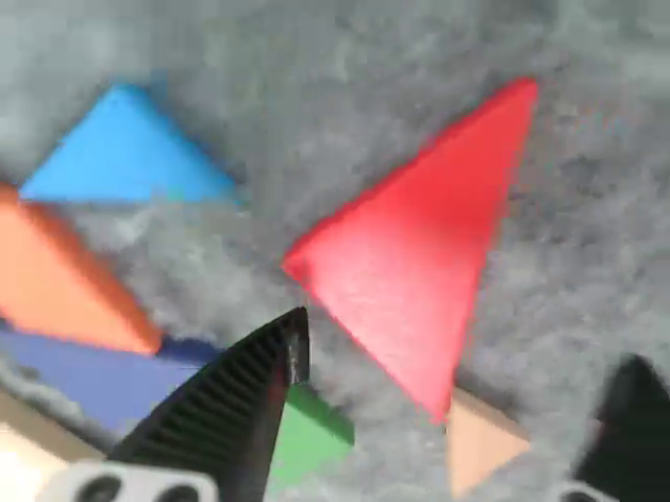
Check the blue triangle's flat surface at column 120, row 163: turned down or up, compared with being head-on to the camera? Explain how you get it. Normal (right, down, forward): (-0.01, 0.45, -0.89)
Result: down
